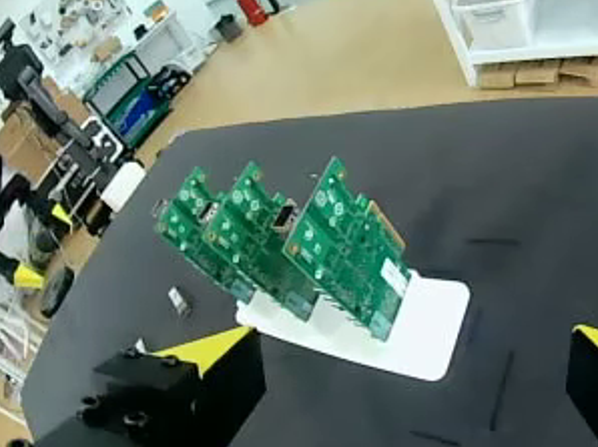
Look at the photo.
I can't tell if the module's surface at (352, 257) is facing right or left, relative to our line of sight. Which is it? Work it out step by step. Normal (right, down, forward): [0.68, 0.05, -0.73]
Result: right
